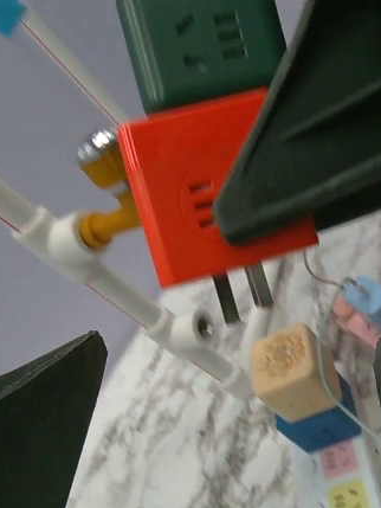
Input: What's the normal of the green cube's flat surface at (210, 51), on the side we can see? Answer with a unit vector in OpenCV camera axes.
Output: x=0.01, y=-0.04, z=-1.00
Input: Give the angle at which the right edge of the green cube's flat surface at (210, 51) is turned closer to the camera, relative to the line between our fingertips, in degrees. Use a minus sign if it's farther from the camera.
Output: -10
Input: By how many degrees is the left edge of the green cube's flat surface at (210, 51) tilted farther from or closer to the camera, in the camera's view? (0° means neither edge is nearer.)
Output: 4° closer
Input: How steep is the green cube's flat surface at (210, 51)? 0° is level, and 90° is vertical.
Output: 59°
